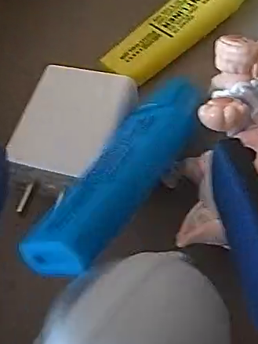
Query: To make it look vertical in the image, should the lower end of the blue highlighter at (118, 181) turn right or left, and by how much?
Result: Turn it right by 36°.
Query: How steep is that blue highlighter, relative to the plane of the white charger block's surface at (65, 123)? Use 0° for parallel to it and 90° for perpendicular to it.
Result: 23°.
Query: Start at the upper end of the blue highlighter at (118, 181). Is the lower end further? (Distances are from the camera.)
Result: No.
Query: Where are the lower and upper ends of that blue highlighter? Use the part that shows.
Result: (43, 279) and (189, 80)
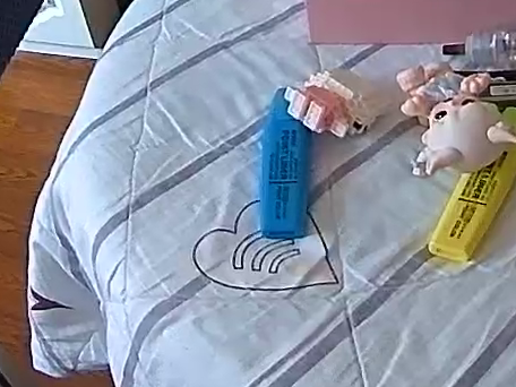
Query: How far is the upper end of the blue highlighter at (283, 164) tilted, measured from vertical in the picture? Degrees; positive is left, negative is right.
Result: 0
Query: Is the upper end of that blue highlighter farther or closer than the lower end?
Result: Farther.
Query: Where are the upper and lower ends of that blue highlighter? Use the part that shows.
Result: (283, 88) and (284, 238)
